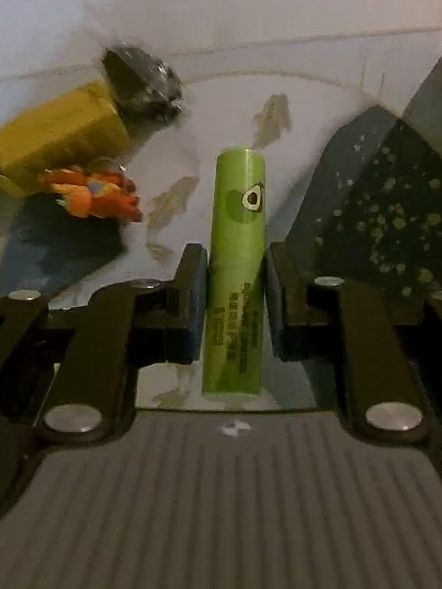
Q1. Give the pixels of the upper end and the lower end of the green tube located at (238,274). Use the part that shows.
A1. (245,148) and (231,399)

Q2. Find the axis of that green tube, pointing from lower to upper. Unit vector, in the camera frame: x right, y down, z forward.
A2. [0.06, -0.92, 0.38]

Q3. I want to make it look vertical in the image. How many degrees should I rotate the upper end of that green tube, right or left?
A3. Turn it left by 3°.

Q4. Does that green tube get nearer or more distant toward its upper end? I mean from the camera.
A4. More distant.

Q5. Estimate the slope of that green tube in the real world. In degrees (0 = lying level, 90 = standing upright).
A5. 4°.

